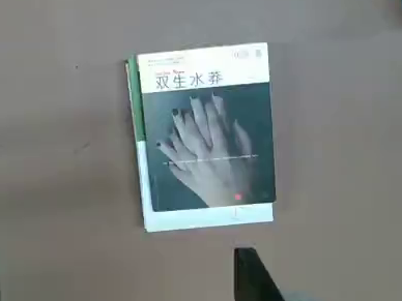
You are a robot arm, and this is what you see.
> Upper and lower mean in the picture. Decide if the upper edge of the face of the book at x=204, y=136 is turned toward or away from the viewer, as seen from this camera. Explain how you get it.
Normal (right, down, forward): x=0.10, y=0.23, z=-0.97
Result: Toward.
